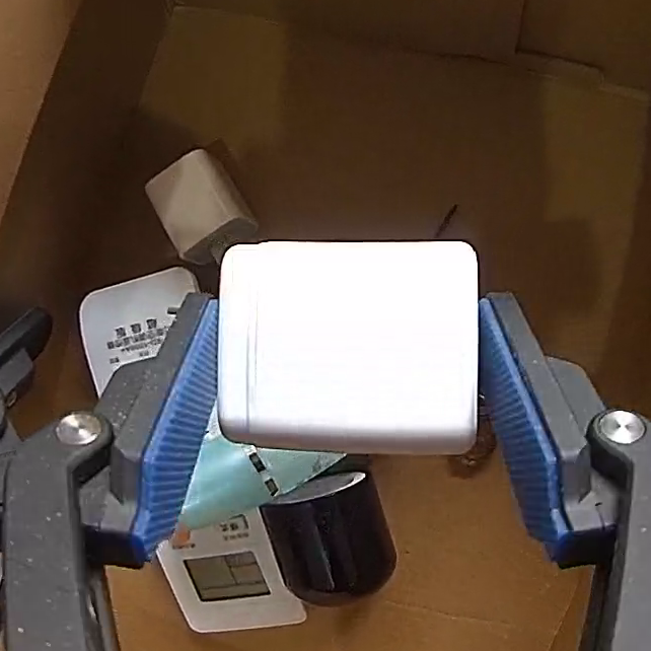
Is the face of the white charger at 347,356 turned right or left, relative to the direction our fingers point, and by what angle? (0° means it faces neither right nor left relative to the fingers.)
Left by 11 degrees.
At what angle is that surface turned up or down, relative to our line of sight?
Up by 3 degrees.
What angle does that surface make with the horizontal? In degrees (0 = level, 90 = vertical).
8 degrees.
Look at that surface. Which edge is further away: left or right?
The left edge.
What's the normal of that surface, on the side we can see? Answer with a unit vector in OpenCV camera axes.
[-0.19, -0.11, -0.98]
